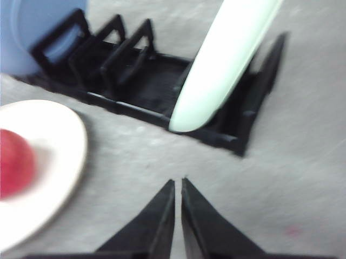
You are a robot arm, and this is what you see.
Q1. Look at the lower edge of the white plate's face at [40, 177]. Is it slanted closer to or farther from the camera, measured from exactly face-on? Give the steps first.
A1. Normal (right, down, forward): x=-0.15, y=-0.58, z=-0.80
Result: closer

